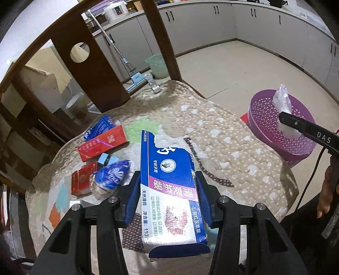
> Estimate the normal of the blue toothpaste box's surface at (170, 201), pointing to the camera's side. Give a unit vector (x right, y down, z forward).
(0.02, -0.73, -0.69)
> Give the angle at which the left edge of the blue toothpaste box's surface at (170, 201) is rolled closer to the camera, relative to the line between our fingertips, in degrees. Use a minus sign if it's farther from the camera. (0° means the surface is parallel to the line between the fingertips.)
0
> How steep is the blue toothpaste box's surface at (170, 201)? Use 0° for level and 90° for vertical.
22 deg
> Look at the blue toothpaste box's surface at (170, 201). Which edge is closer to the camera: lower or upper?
lower
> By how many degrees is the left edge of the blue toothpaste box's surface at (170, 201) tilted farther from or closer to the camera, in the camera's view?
closer by 2 deg
